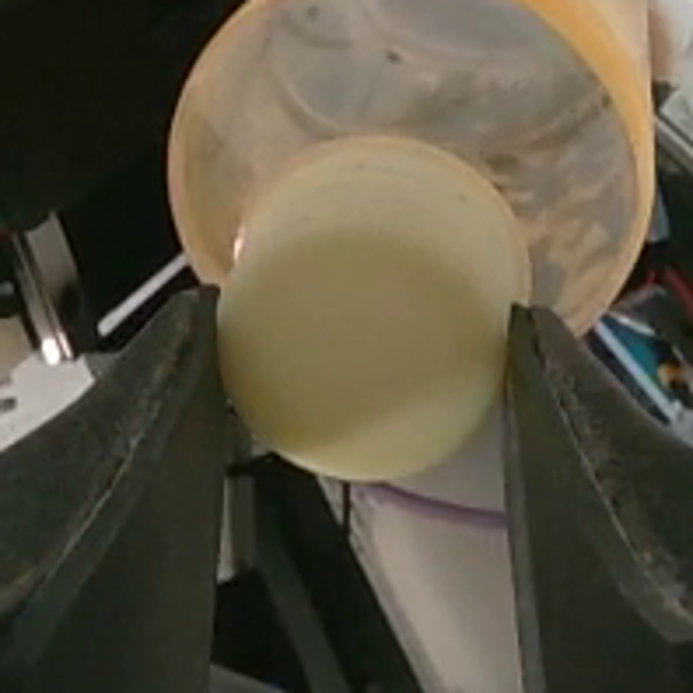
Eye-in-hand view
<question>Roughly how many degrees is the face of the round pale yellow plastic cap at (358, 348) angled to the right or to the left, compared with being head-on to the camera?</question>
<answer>5° to the left</answer>
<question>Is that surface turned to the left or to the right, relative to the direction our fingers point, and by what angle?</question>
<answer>4° to the left</answer>
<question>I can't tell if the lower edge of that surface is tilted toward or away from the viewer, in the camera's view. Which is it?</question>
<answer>away from the viewer</answer>
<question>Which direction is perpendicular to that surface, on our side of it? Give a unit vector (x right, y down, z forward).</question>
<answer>[-0.09, 0.44, -0.90]</answer>
